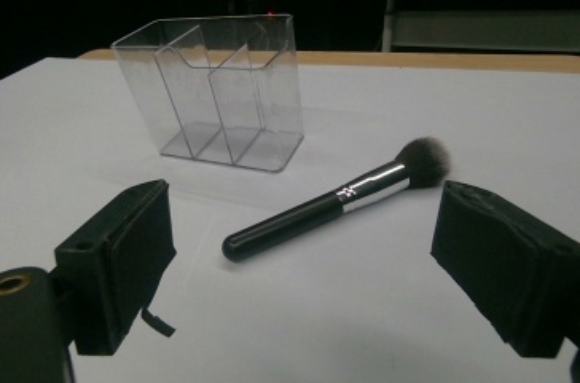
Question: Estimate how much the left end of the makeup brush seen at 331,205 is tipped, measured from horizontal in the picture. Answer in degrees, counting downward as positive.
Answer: 24

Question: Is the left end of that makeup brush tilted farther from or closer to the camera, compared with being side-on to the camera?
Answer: closer to the camera

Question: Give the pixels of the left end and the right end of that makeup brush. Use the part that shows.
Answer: 223,252 and 447,153

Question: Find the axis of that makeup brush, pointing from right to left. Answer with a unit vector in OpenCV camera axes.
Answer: [-0.90, 0.38, -0.22]

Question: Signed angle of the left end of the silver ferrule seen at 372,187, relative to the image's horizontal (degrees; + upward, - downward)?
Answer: -24

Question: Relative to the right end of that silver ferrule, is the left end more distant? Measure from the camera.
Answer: no

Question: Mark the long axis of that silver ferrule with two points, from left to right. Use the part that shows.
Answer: 339,202 and 406,171

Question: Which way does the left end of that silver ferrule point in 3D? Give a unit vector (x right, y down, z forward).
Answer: [-0.89, 0.39, -0.24]

